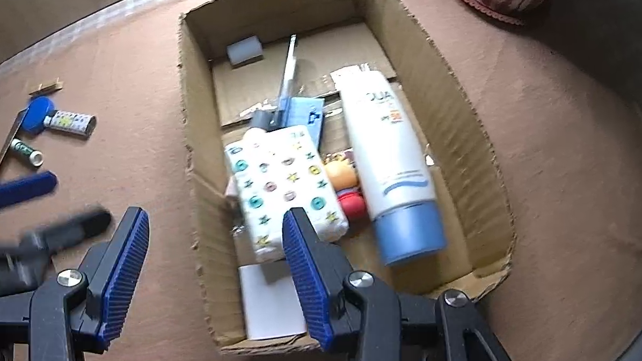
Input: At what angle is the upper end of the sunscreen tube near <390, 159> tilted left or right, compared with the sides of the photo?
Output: 17° left
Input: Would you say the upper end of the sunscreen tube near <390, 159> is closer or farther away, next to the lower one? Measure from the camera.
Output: Farther away
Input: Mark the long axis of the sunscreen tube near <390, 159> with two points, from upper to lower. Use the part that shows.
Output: <354, 62> and <415, 258>
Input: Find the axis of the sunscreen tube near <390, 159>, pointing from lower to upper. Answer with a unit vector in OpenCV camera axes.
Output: [-0.17, -0.88, 0.45]
